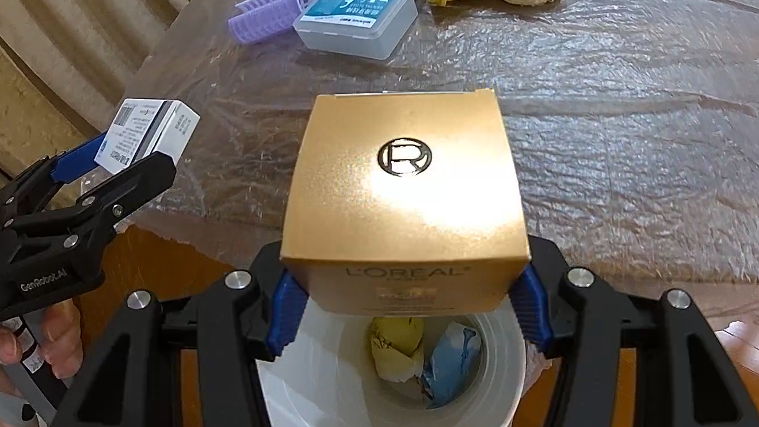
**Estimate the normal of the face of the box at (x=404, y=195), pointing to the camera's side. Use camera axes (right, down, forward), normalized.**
(-0.11, -0.45, -0.89)

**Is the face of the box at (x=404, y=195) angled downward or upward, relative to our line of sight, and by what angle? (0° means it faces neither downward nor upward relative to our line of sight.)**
upward by 30°

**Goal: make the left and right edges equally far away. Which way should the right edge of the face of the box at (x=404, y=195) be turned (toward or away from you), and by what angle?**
turn it away from me by 3°

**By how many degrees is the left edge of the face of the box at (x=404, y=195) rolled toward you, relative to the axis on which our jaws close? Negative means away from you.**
-2

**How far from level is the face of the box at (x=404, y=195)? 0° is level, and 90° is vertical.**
14°

